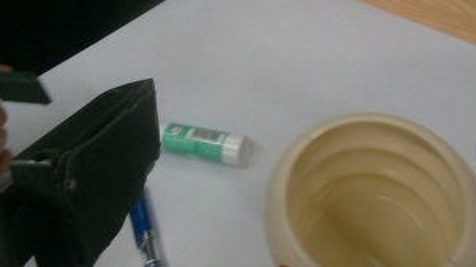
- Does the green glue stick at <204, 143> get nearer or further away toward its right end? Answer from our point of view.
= nearer
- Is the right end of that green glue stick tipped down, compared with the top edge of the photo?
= yes
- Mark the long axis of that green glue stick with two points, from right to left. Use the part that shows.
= <248, 153> and <157, 133>
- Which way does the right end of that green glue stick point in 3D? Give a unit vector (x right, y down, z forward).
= [0.90, 0.19, -0.39]
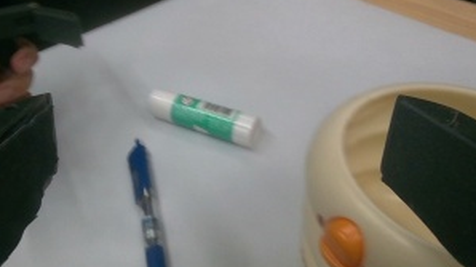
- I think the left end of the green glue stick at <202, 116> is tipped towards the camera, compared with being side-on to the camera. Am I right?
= no
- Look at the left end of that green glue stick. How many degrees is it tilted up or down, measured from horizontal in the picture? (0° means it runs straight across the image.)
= 18 degrees up
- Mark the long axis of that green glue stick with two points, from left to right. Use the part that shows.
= <149, 99> and <257, 134>
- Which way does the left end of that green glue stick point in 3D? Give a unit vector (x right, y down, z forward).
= [-0.90, -0.29, 0.33]
